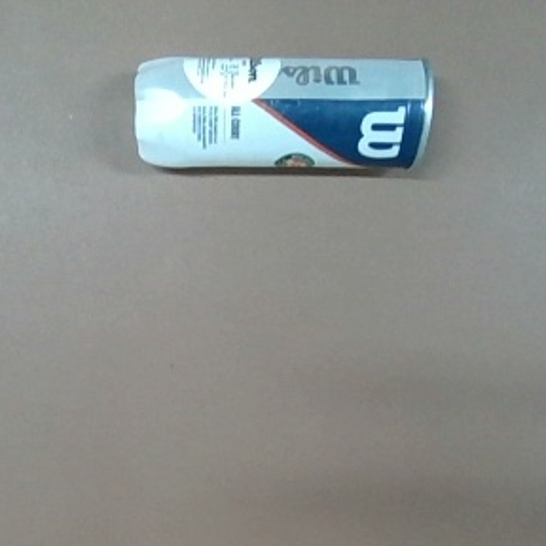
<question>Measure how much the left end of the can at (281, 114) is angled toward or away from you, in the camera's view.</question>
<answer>toward me by 3 degrees</answer>
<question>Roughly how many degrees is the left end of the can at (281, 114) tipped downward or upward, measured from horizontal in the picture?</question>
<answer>upward by 1 degree</answer>
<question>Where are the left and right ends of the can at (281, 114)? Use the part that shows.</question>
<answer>(135, 113) and (431, 116)</answer>
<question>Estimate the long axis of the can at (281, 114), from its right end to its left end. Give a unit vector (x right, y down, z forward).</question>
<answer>(-1.00, -0.02, -0.05)</answer>
